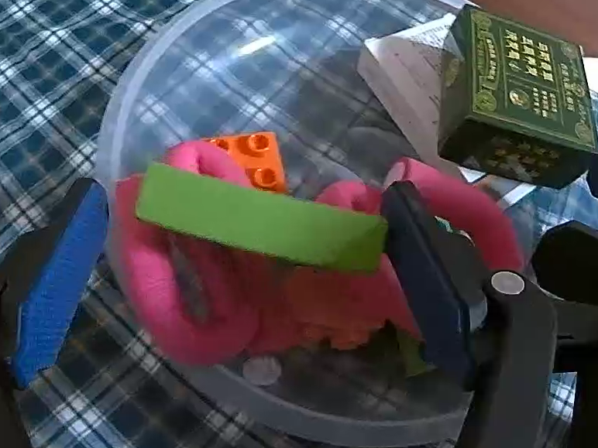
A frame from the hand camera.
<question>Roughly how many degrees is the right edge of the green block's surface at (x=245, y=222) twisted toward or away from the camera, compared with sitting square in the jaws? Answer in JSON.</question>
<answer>{"direction": "toward", "degrees": 5}</answer>
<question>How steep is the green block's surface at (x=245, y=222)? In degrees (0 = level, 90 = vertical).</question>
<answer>27 deg</answer>
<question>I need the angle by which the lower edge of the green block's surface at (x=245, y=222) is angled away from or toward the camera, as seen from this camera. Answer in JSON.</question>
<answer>{"direction": "away", "degrees": 2}</answer>
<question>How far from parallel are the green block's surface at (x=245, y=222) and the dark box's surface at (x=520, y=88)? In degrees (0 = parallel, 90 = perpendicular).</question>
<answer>23 deg</answer>
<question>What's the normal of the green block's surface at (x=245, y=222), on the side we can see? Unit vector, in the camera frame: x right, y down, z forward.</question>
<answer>[0.04, 0.04, -1.00]</answer>
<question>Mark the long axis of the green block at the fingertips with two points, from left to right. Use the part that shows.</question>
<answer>(x=140, y=189) and (x=382, y=252)</answer>
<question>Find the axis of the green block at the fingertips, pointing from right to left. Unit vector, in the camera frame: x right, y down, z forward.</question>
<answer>[-0.97, -0.24, -0.07]</answer>
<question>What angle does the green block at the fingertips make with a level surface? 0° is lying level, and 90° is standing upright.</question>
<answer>1 deg</answer>
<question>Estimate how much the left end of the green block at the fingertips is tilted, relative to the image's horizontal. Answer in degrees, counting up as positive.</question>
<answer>14</answer>
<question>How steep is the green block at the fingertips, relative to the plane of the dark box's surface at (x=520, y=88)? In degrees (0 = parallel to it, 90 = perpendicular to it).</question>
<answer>0 deg</answer>
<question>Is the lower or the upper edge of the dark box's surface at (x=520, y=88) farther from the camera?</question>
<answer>upper</answer>
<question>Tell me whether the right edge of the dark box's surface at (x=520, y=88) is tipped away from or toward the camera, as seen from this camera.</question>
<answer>away</answer>
